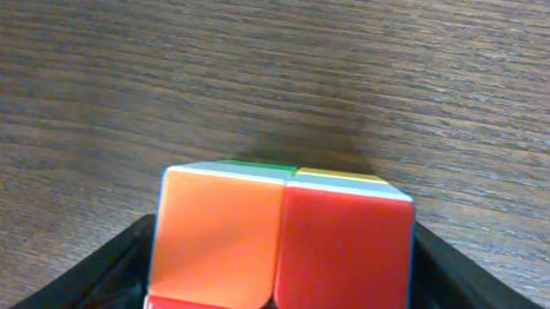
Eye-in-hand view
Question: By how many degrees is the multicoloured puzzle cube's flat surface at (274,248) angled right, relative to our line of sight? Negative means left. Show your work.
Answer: Normal (right, down, forward): (-0.07, 0.03, -1.00)
Result: -4

